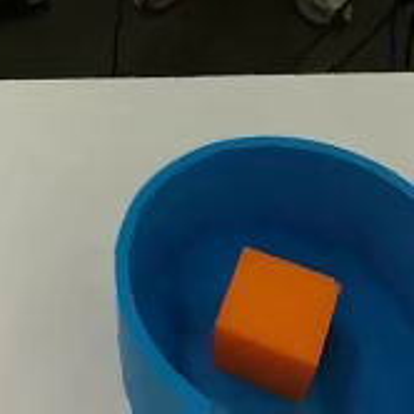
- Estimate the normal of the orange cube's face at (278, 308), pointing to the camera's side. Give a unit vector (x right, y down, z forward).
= [0.08, -0.52, -0.85]
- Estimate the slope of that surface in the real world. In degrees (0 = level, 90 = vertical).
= 2°
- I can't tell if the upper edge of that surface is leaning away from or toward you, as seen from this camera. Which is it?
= away
